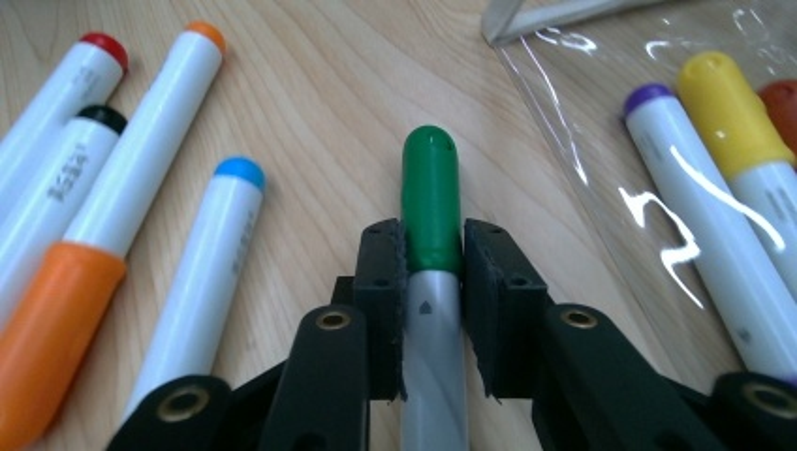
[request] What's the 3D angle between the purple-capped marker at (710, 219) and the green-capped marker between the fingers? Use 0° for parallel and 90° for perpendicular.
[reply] 4°
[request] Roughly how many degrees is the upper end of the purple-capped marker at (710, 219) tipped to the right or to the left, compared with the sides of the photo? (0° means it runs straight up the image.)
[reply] 27° left
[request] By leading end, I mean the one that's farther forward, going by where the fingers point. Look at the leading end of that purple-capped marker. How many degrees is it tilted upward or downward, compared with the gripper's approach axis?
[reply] 45° up
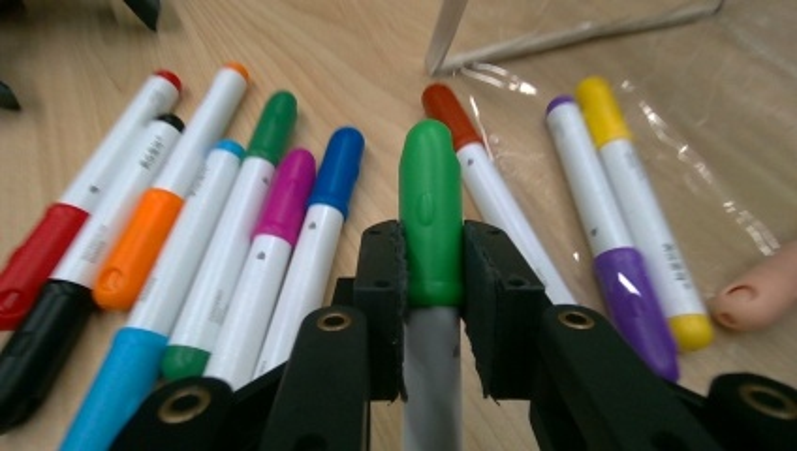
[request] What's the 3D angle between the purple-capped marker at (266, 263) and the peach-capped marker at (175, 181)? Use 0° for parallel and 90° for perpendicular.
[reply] 4°
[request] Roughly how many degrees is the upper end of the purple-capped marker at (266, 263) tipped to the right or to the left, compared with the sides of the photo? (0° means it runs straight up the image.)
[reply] 18° right
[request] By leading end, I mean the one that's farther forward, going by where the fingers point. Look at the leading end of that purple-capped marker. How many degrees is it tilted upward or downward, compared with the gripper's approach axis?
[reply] 40° up
